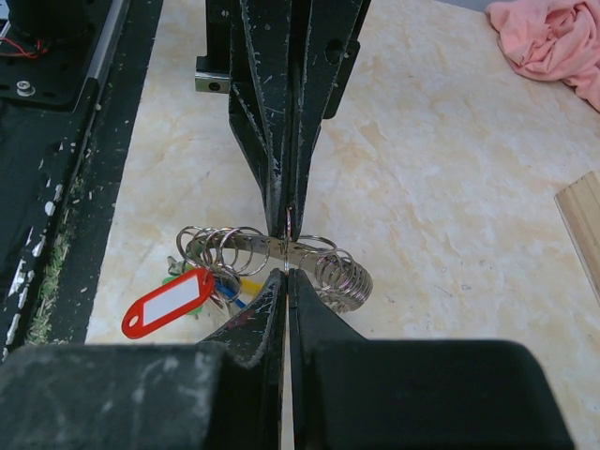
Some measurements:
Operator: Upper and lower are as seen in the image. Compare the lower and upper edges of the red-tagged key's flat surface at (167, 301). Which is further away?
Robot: The upper edge
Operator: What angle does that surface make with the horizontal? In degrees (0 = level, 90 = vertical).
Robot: 32°
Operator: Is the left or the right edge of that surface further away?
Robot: The left edge
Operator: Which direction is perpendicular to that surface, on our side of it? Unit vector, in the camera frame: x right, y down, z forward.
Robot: (-0.30, -0.59, -0.75)
